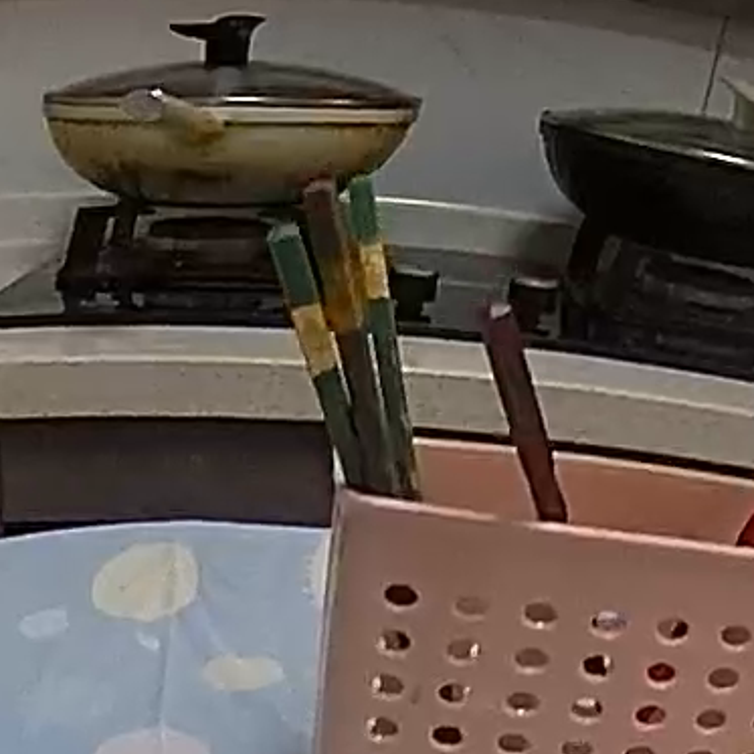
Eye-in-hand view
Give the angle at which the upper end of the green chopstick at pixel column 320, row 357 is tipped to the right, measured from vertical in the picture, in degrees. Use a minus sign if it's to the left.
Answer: -16
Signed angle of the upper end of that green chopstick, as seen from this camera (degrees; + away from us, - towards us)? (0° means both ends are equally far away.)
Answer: -25
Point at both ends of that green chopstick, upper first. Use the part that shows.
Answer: column 280, row 220 and column 361, row 495
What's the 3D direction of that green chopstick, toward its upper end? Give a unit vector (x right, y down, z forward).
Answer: (-0.23, -0.86, -0.45)
